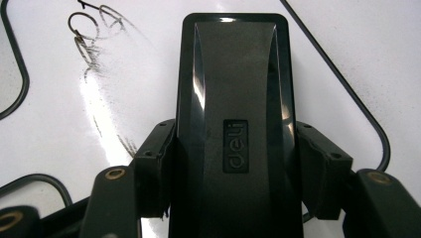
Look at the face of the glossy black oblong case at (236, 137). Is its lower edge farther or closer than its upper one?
Closer
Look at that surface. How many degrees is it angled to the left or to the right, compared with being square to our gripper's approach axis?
4 deg to the left
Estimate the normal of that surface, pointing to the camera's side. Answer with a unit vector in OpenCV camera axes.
[-0.05, -0.23, -0.97]
